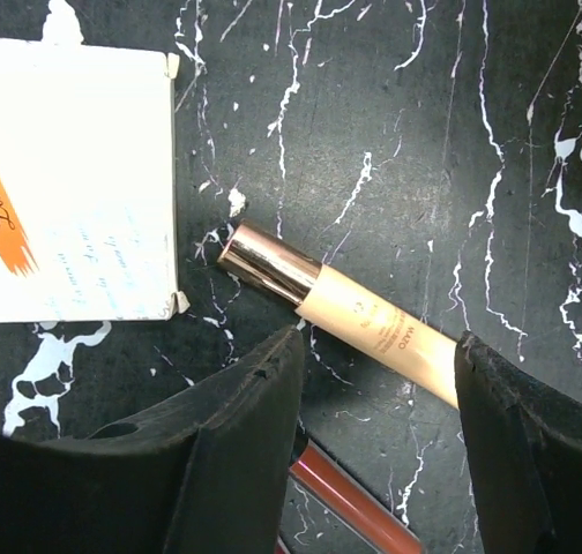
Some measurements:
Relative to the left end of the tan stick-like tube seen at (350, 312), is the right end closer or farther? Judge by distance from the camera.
Farther

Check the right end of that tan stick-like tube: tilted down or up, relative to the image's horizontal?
Down

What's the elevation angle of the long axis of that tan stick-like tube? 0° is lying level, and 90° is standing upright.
0 degrees

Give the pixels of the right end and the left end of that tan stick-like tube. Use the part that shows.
(469, 385) and (229, 238)

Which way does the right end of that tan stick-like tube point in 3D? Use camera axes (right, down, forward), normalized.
x=0.84, y=0.53, z=0.10

